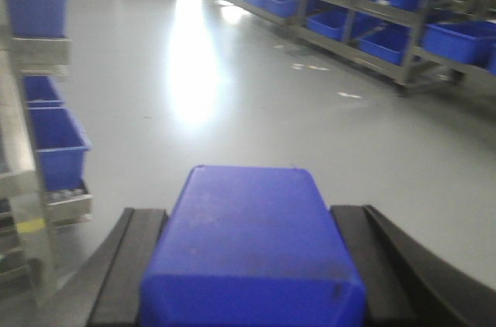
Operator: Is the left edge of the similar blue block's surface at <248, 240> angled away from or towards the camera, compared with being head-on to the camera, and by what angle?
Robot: 4 deg towards
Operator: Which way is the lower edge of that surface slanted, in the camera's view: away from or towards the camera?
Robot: towards
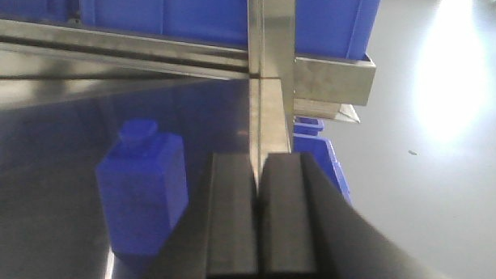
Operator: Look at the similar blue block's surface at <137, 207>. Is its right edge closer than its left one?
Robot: yes
